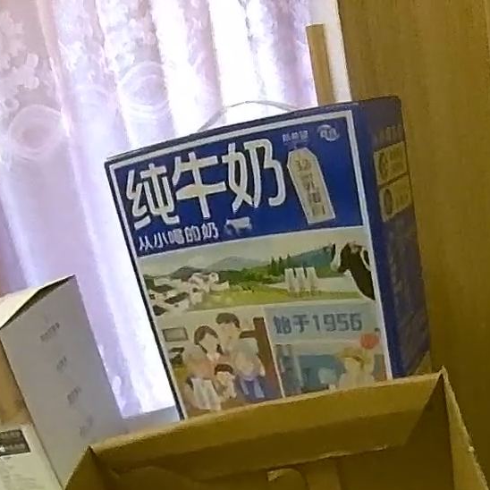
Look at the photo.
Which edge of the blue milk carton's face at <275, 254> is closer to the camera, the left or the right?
The right edge.

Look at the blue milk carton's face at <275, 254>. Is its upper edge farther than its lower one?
No.

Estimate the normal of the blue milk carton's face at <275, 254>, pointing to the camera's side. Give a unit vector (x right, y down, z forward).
[-0.46, 0.28, -0.84]

